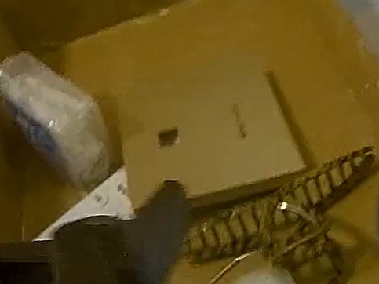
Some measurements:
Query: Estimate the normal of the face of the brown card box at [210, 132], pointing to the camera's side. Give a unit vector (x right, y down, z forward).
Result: x=-0.17, y=-0.67, z=-0.72
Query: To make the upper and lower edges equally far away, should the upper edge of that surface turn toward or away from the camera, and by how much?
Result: Turn it toward the camera by 43 degrees.
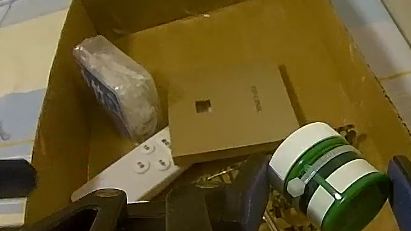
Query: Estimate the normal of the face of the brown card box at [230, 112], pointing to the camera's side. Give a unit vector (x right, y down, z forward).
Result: x=-0.13, y=-0.69, z=-0.71
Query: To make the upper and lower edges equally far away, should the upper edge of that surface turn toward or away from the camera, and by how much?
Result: Turn it toward the camera by 45 degrees.
